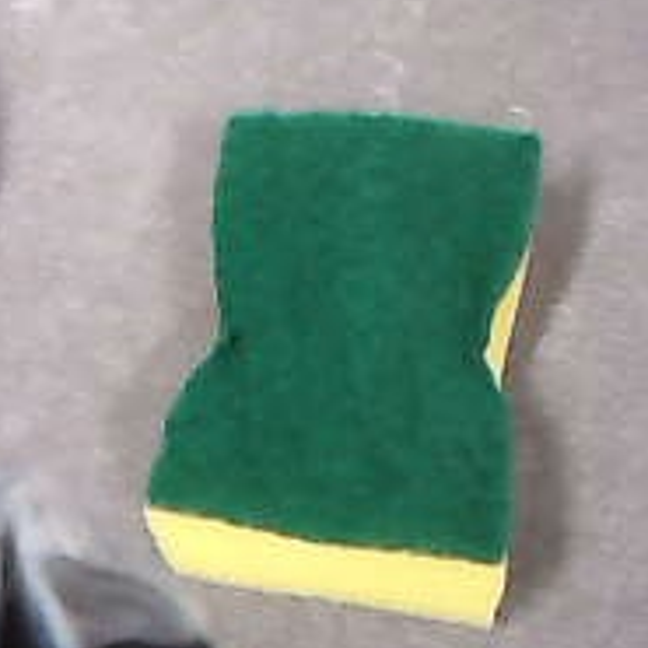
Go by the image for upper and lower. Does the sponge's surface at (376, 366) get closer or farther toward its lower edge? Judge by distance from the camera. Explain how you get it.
Normal (right, down, forward): (-0.09, -0.52, -0.85)
Result: closer

